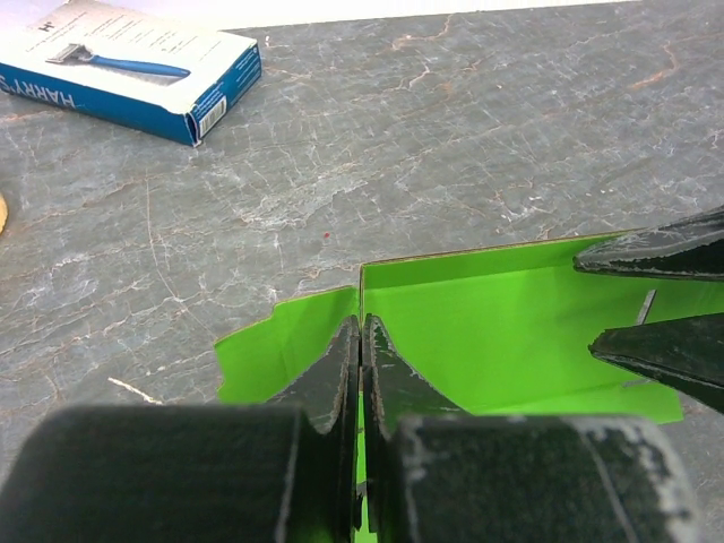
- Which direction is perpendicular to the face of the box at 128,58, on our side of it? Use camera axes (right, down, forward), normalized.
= (0.02, -0.55, -0.84)
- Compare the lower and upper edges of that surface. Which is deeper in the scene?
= Upper
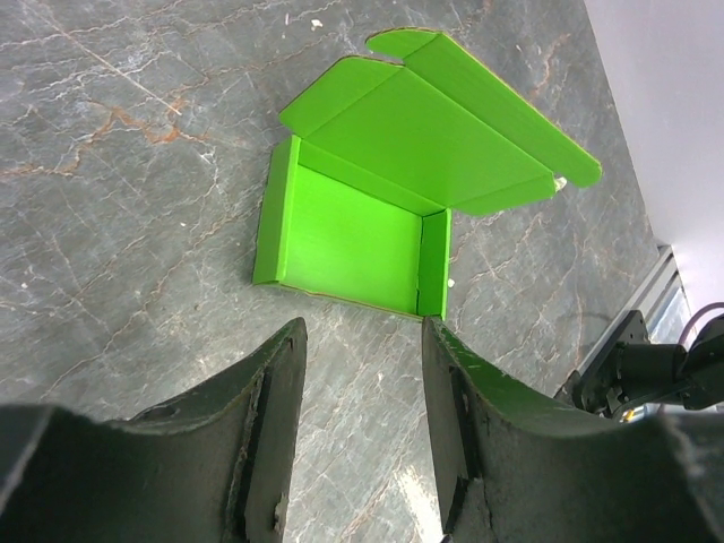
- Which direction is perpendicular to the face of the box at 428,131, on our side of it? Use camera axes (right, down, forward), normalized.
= (-0.10, 0.96, -0.25)
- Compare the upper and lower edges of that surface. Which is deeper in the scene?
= Lower
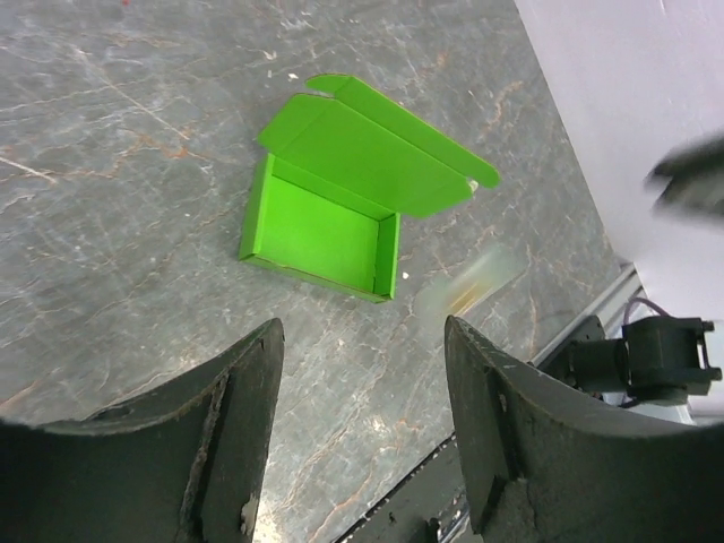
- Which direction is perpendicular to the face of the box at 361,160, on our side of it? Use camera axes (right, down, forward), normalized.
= (-0.10, 0.93, -0.35)
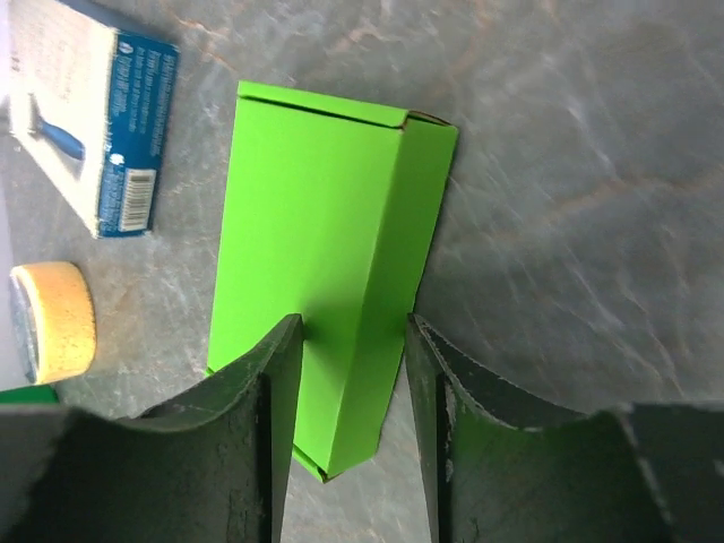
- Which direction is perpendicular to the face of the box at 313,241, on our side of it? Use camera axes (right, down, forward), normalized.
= (-0.65, 0.10, -0.75)
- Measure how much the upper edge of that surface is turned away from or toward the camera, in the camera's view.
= 4° toward
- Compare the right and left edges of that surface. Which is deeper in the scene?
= Left
